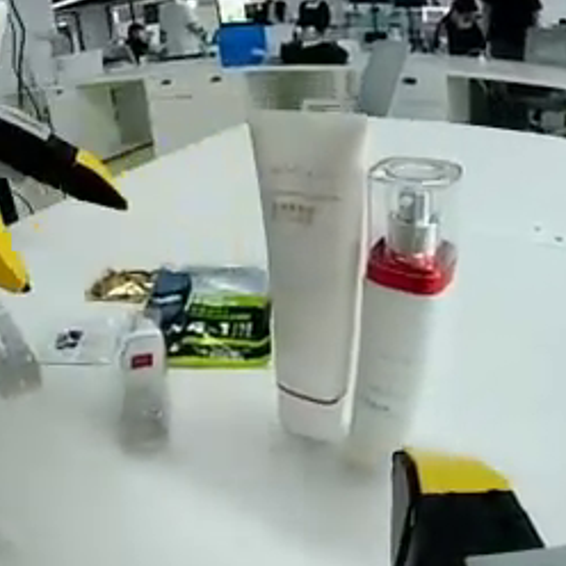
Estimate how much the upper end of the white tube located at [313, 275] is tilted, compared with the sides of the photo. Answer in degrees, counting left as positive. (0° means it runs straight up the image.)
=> 2
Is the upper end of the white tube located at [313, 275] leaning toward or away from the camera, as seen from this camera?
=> Toward the camera.
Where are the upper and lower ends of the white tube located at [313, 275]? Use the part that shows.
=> [302, 109] and [312, 441]
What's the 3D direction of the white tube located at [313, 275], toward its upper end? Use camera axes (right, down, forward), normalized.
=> x=-0.06, y=-0.90, z=-0.44
